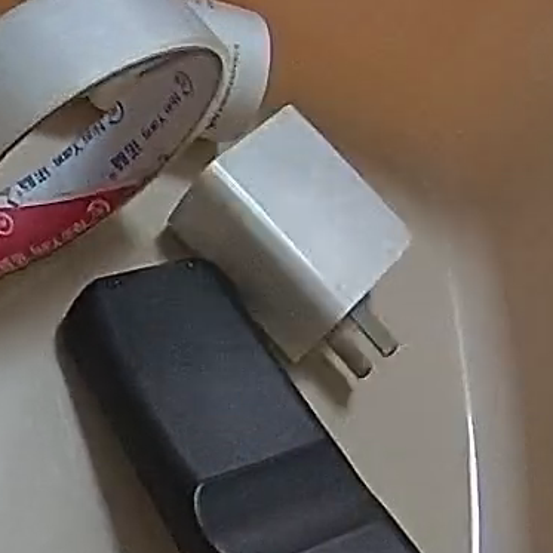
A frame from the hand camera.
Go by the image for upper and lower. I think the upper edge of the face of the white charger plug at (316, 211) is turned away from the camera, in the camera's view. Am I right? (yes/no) yes
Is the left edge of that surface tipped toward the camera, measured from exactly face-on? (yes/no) yes
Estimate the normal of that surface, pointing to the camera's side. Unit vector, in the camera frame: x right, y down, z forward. (0.43, -0.48, -0.77)
